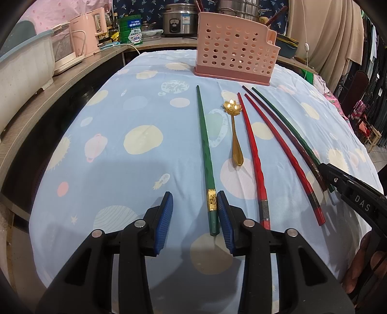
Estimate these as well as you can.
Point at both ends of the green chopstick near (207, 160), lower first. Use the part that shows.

(215, 236) and (197, 85)

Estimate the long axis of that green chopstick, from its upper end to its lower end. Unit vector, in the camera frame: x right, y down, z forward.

x=0.04, y=0.79, z=-0.61

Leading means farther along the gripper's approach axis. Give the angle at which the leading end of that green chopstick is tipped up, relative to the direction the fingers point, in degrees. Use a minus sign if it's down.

37

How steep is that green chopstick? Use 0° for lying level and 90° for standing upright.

1°

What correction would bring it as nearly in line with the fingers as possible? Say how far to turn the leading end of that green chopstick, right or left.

turn it 3° right

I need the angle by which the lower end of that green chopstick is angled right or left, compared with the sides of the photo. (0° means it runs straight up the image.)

7° right

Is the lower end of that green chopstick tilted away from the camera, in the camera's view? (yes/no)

no

